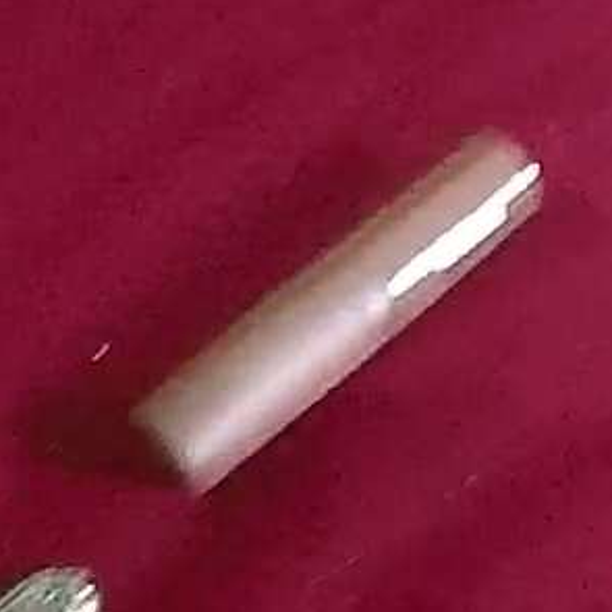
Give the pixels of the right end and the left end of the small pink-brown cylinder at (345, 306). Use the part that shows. (526, 152) and (164, 458)
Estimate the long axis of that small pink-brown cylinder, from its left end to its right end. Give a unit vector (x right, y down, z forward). x=0.72, y=-0.60, z=0.34
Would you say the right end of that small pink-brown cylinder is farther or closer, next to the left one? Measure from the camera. farther
